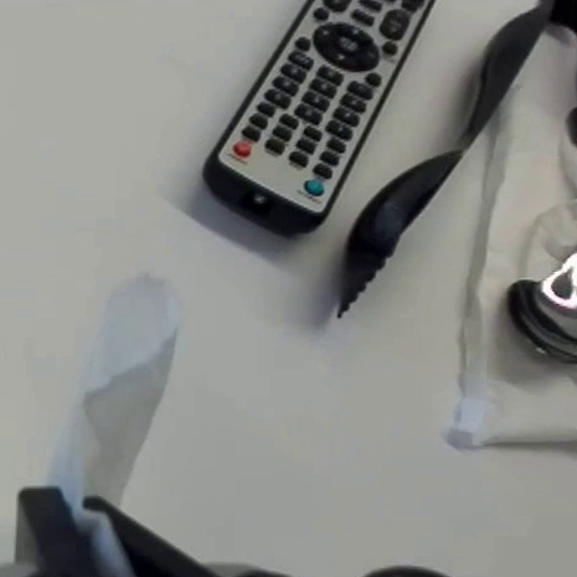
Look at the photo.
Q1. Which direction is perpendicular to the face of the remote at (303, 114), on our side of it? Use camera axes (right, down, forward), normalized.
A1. x=0.45, y=-0.59, z=-0.67

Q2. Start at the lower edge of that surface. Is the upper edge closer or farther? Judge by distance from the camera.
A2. Farther

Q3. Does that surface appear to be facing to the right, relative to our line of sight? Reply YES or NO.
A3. YES

